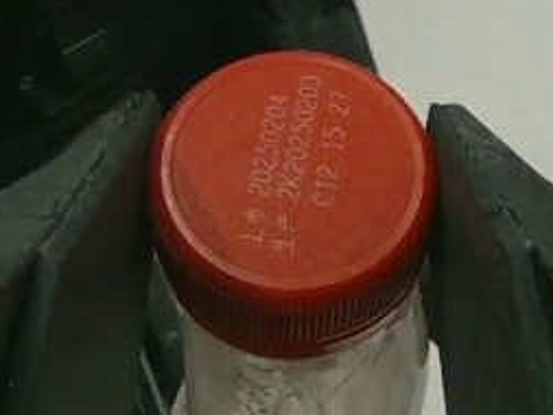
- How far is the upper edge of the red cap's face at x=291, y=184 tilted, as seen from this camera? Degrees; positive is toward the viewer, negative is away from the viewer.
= -29
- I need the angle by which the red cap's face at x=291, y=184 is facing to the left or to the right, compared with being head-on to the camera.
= 1° left
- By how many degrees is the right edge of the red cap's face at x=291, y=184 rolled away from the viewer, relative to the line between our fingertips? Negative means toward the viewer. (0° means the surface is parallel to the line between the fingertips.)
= 0
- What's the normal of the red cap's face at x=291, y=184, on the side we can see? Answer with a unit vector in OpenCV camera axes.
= (-0.03, -0.46, -0.89)
